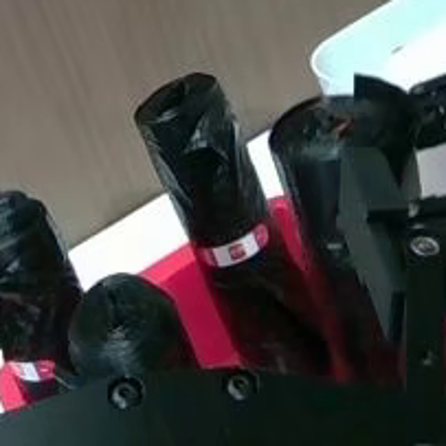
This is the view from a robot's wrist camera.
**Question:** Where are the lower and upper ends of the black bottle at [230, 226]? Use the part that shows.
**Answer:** [300, 385] and [168, 84]

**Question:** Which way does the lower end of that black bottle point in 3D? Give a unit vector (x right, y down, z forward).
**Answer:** (0.36, 0.80, 0.48)

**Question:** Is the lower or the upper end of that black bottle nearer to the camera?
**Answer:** Upper.

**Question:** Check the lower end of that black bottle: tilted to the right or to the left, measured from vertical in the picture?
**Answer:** Right.

